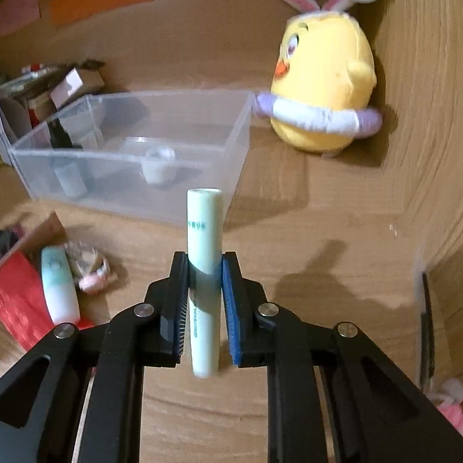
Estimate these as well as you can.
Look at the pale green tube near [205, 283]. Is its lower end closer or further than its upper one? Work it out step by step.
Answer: Ends: lower [206, 377]; upper [203, 188]
Axis, upper to lower (right, down, forward): [-0.02, 0.93, 0.35]
Result: further
